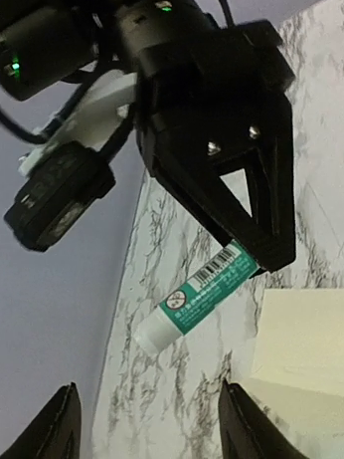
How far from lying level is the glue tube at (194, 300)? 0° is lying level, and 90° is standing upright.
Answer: 29 degrees
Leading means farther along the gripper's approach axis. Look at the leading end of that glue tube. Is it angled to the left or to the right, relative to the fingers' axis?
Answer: right
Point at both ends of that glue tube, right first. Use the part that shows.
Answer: (248, 253) and (139, 345)
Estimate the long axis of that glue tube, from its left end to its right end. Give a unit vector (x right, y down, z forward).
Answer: [0.76, -0.62, 0.16]
